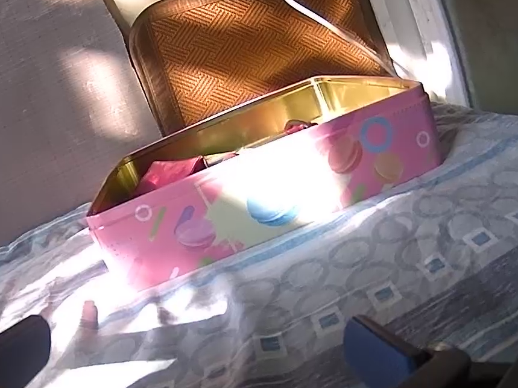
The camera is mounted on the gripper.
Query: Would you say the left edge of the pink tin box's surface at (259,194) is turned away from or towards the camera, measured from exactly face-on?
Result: towards
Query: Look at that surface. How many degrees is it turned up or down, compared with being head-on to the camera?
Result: 14 deg down
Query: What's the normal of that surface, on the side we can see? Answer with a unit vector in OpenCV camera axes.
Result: x=0.19, y=0.24, z=-0.95
